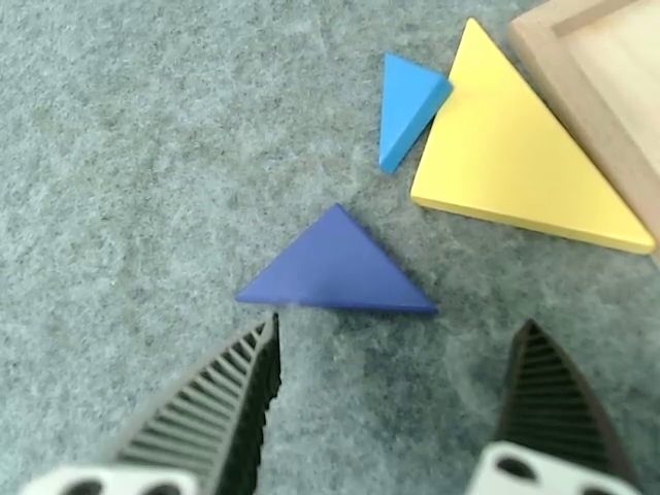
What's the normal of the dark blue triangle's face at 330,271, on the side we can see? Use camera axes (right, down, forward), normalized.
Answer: (-0.31, -0.23, -0.92)
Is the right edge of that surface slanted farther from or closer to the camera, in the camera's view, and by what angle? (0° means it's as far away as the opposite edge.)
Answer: closer by 18 degrees
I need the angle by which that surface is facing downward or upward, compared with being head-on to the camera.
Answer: up by 11 degrees
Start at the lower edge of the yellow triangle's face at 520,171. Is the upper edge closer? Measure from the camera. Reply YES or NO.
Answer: NO
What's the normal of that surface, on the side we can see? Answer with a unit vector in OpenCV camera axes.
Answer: (-0.29, -0.25, -0.92)
